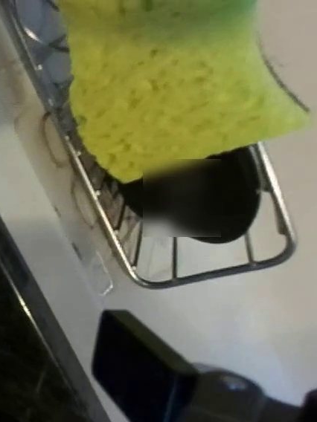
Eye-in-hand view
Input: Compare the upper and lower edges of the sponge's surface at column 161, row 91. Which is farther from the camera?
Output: lower
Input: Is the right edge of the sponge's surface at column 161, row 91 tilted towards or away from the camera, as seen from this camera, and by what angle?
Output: 3 degrees towards
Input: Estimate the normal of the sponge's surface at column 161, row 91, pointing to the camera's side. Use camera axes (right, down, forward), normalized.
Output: x=-0.06, y=0.50, z=-0.86
